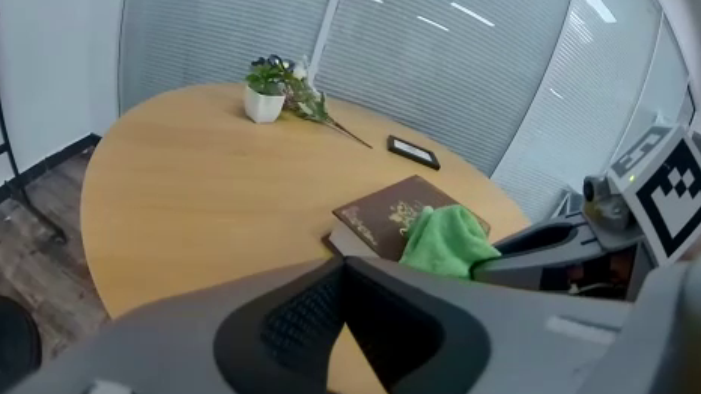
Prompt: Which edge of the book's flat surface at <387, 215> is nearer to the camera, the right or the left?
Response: The left edge

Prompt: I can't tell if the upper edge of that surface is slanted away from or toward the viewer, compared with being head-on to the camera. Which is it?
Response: Away from the viewer

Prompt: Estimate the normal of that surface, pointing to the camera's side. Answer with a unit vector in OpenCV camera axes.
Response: x=0.35, y=-0.76, z=-0.55

